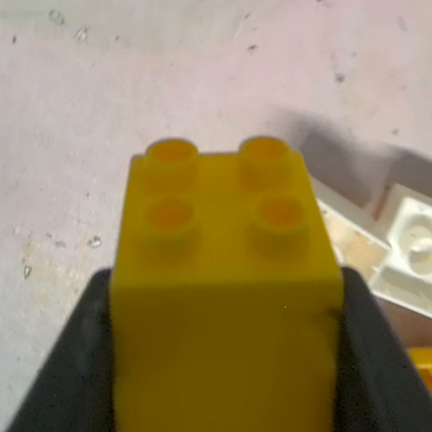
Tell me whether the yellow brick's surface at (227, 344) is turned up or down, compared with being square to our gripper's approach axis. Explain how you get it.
Normal (right, down, forward): [0.03, 0.55, -0.83]
Fingers: [0.00, -0.76, 0.66]
Result: up
